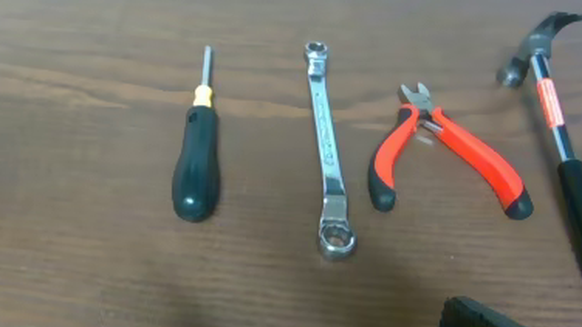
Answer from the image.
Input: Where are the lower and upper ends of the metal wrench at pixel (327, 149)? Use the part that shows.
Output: (342, 257) and (312, 42)
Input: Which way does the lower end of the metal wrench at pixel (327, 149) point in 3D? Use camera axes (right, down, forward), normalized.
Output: (0.05, 0.73, -0.68)
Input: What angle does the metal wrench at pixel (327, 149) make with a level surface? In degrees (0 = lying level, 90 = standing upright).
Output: 2°
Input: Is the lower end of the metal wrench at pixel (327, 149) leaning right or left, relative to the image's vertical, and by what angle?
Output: 8° right
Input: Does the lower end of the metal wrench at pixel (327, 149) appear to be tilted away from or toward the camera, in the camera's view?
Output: Toward the camera
